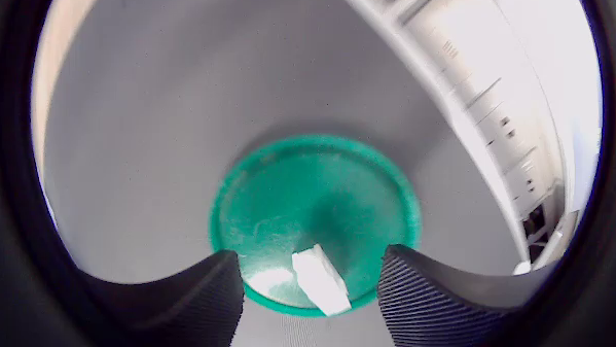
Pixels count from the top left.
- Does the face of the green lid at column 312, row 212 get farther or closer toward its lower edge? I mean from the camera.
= Farther
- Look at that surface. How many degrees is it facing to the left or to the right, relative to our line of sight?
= To the right by 3 deg
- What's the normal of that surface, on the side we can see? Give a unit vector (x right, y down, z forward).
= (0.03, 0.18, -0.98)
